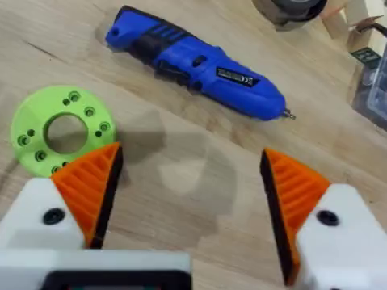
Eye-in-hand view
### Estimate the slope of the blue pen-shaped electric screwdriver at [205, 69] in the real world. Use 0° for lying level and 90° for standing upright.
4°.

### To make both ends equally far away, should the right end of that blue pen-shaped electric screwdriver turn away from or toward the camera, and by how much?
Turn it toward the camera by 12°.

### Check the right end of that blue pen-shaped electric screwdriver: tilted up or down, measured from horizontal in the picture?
Down.

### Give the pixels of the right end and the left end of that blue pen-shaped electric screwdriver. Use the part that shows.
[293, 118] and [113, 19]

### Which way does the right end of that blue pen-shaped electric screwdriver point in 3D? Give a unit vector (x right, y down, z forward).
[0.87, 0.42, 0.27]

